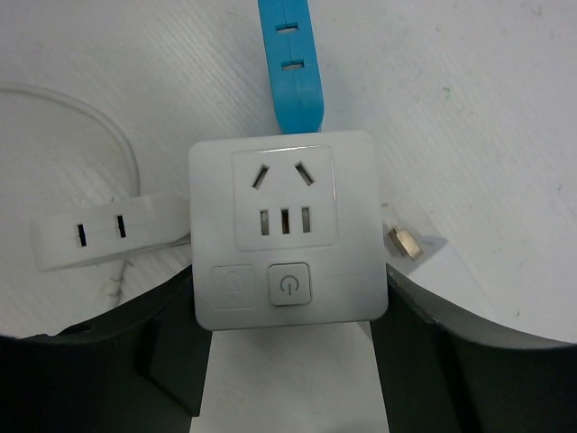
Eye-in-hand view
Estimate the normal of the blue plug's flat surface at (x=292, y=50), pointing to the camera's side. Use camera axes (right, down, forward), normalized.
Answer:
[-0.02, -0.08, -1.00]
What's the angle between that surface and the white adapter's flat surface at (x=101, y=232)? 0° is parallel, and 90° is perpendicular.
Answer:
5 degrees
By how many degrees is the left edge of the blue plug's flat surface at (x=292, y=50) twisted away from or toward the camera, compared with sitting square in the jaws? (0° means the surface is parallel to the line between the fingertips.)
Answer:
0 degrees
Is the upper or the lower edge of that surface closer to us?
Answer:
The lower edge
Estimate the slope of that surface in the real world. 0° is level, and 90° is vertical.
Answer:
9 degrees
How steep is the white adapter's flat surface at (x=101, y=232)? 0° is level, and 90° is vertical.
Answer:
4 degrees
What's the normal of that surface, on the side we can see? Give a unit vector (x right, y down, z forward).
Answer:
[0.02, 0.00, -1.00]
